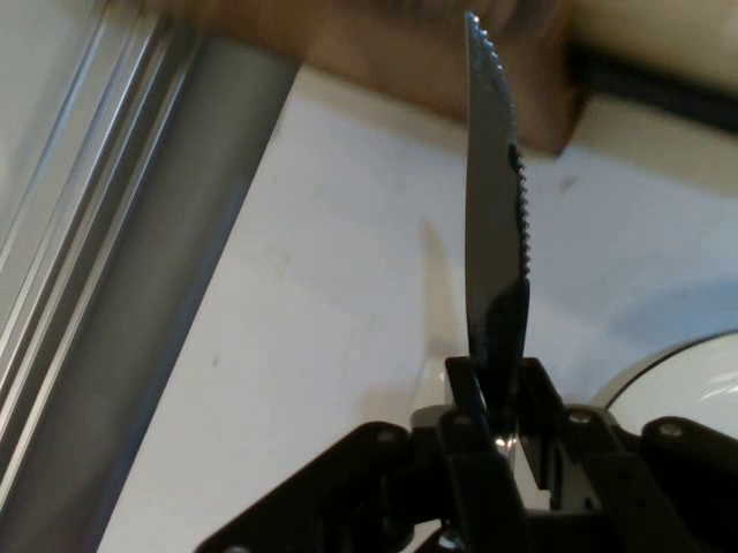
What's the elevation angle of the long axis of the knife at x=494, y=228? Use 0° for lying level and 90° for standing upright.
23°
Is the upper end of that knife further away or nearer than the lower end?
Nearer
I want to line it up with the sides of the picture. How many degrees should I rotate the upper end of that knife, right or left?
Turn it 1° right
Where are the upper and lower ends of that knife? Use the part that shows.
x=491, y=11 and x=498, y=435
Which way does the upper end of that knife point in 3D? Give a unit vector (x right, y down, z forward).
x=-0.06, y=-0.97, z=-0.23
